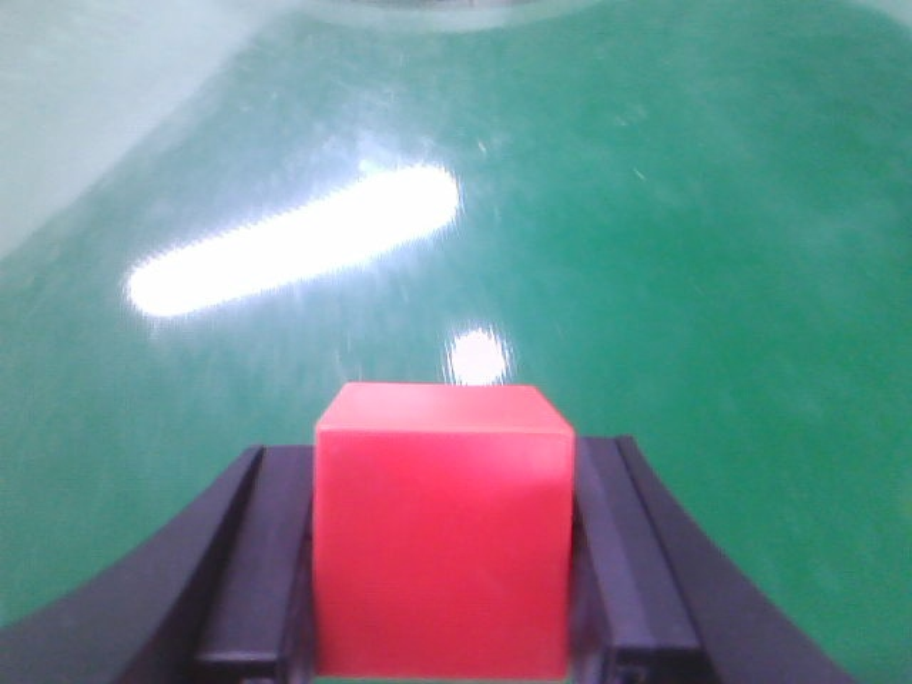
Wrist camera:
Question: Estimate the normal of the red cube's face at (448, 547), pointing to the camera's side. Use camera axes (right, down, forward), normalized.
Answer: (0.08, 0.20, -0.98)

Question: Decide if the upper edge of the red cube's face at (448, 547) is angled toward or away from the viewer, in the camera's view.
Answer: Toward.

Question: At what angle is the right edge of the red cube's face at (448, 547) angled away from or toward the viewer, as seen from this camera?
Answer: Away by 4°.

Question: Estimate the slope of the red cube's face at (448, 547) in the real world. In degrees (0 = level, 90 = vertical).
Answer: 37°.

